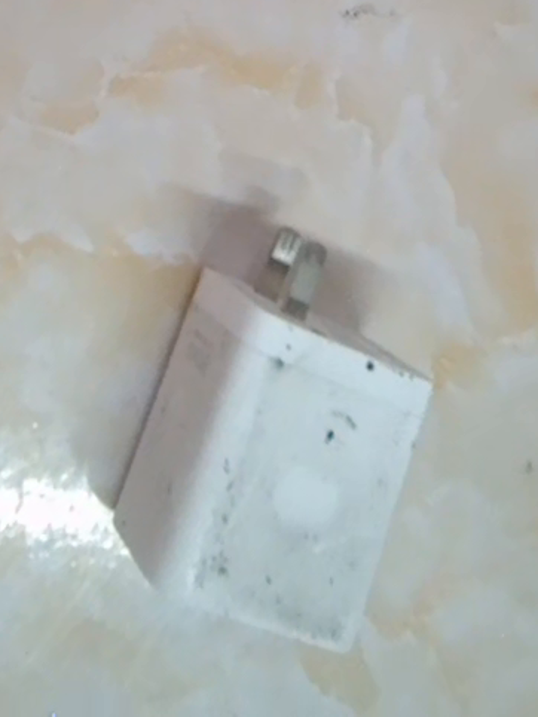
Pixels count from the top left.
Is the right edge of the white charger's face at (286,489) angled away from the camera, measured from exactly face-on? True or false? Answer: true
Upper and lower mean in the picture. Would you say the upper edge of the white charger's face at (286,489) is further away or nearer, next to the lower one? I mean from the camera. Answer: nearer
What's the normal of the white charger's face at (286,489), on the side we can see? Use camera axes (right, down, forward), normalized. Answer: (0.47, 0.33, -0.82)
